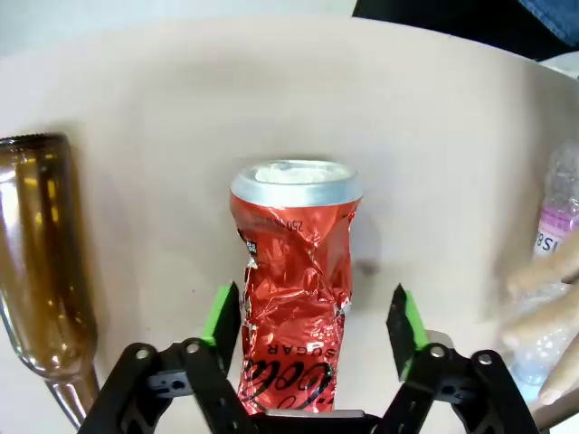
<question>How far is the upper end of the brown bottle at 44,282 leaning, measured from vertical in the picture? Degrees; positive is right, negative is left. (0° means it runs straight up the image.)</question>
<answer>-10</answer>
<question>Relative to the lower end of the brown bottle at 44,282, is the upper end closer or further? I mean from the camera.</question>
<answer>Closer</answer>
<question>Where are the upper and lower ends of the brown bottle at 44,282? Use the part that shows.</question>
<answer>33,135 and 87,424</answer>
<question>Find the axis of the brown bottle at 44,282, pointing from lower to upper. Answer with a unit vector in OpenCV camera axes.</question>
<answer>(0.08, -0.98, -0.21)</answer>
